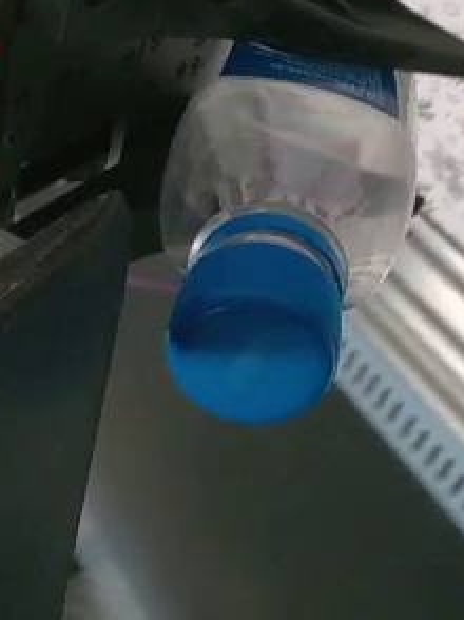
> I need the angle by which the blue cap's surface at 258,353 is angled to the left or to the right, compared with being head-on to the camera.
12 degrees left.
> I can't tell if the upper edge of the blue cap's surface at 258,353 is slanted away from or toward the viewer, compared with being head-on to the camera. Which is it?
Toward.
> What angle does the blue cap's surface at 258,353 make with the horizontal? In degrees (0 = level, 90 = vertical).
39 degrees.
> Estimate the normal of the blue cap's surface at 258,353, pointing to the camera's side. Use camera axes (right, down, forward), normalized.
[-0.21, 0.47, -0.86]
